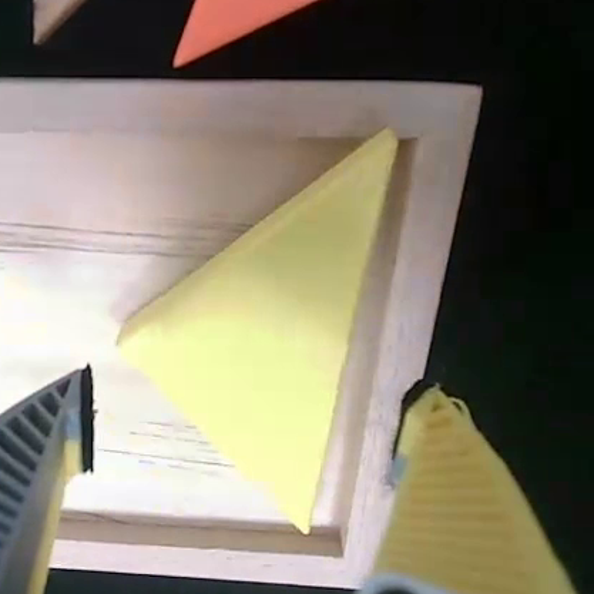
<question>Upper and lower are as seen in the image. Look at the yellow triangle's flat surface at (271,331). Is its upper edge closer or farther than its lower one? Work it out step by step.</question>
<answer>Normal (right, down, forward): (0.12, 0.39, -0.91)
Result: closer</answer>
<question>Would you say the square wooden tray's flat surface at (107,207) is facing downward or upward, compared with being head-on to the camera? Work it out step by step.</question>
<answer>Normal (right, down, forward): (0.13, 0.39, -0.91)
Result: downward</answer>
